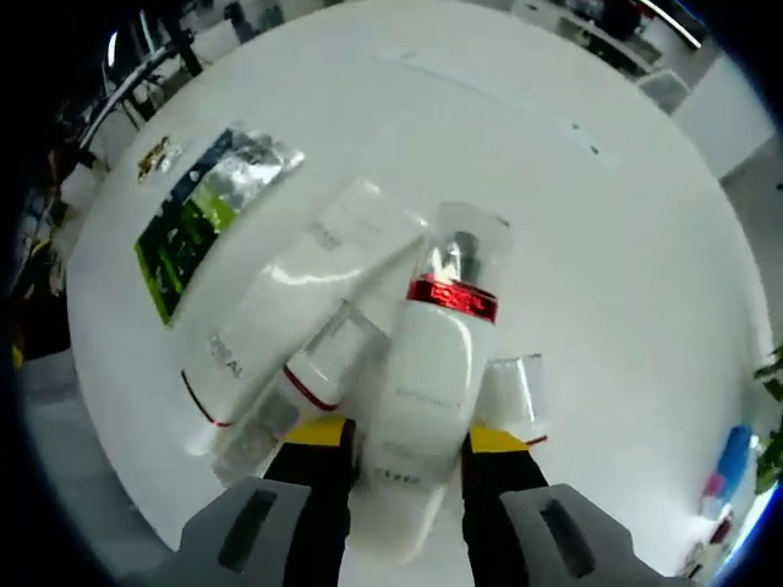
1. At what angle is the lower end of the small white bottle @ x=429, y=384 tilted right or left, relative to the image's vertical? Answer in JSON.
{"direction": "left", "degrees": 13}
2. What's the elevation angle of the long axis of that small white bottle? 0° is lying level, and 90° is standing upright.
6°
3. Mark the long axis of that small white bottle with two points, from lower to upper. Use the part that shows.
x=382, y=556 and x=464, y=204
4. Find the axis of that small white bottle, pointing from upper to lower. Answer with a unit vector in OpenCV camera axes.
(-0.25, 0.91, -0.32)
